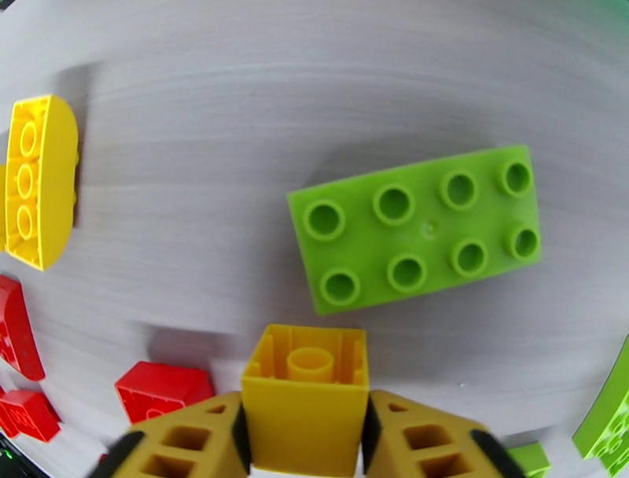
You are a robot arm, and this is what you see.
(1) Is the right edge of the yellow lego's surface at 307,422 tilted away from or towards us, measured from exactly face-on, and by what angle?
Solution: towards by 9°
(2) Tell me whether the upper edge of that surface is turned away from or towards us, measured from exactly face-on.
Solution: towards
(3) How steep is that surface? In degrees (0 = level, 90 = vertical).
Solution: 3°
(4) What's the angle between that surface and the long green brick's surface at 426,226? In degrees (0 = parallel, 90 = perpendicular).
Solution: 3°
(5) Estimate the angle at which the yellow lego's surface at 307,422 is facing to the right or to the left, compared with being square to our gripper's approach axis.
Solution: left by 6°
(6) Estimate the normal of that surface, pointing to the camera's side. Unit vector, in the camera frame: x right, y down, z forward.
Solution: x=-0.10, y=0.15, z=-0.98
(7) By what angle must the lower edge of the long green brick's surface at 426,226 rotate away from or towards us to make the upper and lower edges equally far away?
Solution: turn it towards us by 8°
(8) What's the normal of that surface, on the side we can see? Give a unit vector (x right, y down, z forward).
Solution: x=-0.14, y=0.17, z=-0.98
